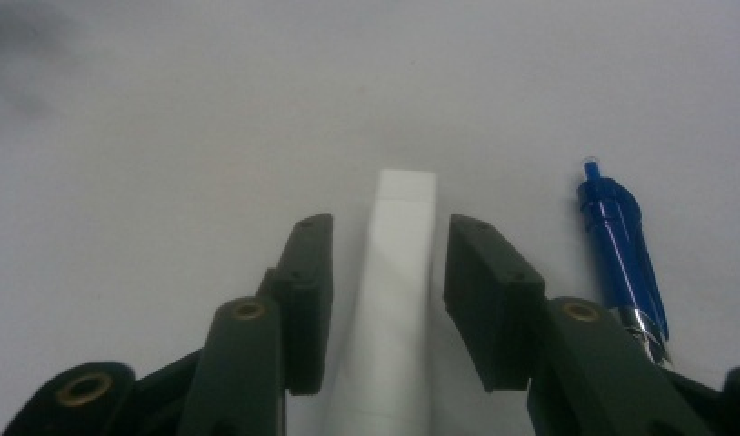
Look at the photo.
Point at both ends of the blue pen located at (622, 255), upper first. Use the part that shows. (591, 159) and (657, 362)
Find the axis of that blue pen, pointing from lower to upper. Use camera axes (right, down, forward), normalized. (0.03, -0.86, 0.51)
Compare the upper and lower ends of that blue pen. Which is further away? the upper end
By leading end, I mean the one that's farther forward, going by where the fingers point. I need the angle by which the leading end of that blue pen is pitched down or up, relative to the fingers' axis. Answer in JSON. {"direction": "up", "degrees": 42}
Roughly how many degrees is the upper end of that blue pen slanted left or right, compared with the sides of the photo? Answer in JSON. {"direction": "left", "degrees": 18}
